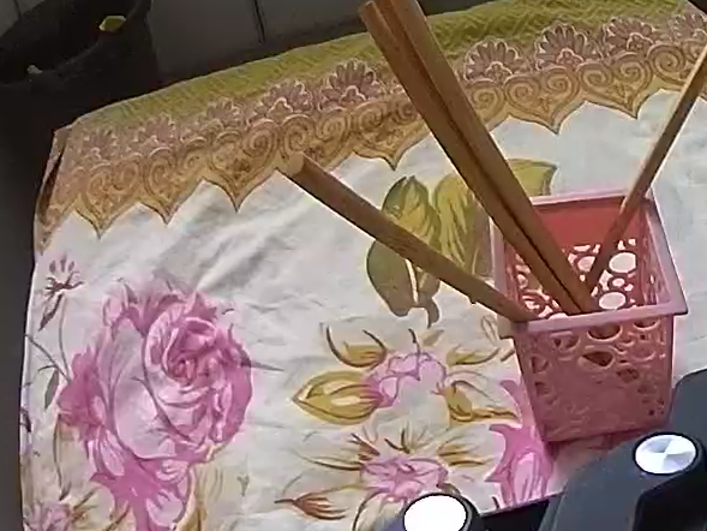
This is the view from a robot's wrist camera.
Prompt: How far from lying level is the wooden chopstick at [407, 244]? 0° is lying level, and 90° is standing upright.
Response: 61 degrees.

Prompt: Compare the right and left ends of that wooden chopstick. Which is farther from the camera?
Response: Right.

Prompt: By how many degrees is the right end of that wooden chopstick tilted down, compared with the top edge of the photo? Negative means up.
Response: 34

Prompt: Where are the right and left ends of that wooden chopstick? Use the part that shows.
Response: [529, 321] and [290, 161]

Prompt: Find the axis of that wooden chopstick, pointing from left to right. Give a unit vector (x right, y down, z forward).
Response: (0.65, 0.35, 0.68)

